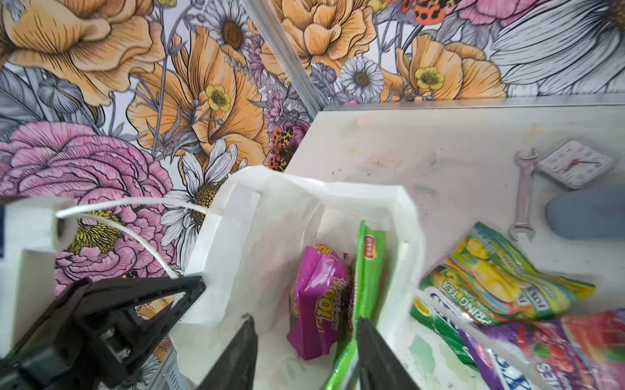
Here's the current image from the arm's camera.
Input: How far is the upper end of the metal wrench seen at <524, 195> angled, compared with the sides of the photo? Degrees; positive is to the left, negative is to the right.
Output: -6
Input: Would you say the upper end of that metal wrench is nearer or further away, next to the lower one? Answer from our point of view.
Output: further away
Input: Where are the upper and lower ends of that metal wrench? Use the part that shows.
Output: <528, 148> and <519, 240>
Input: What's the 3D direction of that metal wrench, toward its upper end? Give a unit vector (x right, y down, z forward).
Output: x=0.37, y=-0.86, z=0.34
